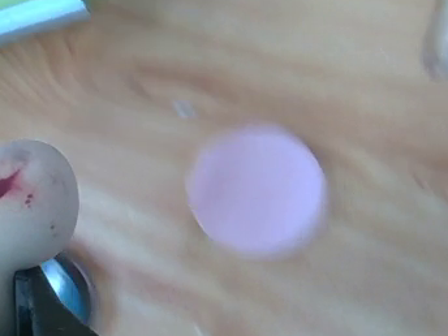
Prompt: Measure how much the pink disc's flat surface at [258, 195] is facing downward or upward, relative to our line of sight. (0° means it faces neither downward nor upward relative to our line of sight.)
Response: 1° upward

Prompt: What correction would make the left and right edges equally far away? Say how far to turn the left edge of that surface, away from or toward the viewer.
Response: turn it 1° toward the viewer

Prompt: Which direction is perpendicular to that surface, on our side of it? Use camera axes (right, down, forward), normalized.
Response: [-0.08, -0.07, -0.99]

